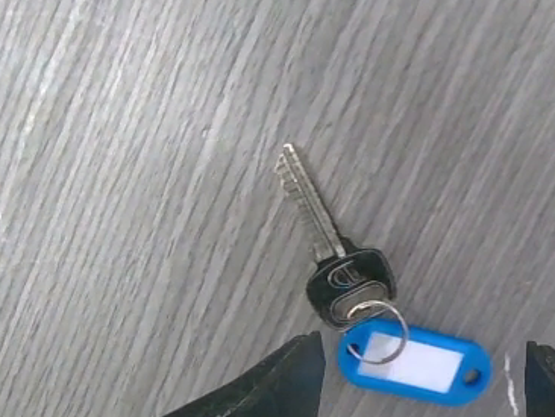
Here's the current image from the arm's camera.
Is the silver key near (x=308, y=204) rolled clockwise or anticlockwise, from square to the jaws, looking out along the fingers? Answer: Anticlockwise
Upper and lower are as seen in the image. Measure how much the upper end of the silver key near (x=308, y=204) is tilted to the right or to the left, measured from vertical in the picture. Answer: 26 degrees left
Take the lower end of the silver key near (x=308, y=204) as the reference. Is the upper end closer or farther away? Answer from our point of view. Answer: Closer
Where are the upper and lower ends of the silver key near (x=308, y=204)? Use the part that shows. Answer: (x=280, y=146) and (x=336, y=260)
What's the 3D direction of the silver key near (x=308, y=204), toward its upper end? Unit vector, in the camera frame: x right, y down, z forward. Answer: [-0.44, -0.88, -0.16]
